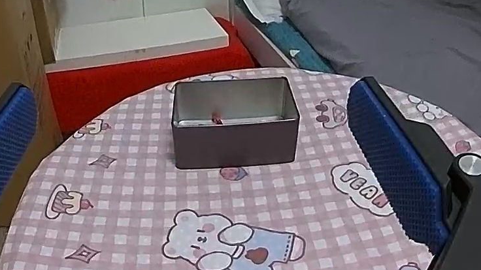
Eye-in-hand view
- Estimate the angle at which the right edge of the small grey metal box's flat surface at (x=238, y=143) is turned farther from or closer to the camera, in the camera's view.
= Farther by 6°.
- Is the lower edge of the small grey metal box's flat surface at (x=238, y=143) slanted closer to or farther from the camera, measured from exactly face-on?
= Farther.
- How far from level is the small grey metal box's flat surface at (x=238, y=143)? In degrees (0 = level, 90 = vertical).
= 90°.
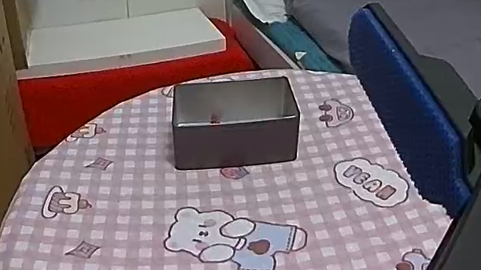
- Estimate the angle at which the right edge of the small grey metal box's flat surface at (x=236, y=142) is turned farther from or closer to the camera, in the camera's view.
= Farther by 7°.
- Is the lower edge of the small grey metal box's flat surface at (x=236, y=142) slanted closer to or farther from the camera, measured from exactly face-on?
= Farther.
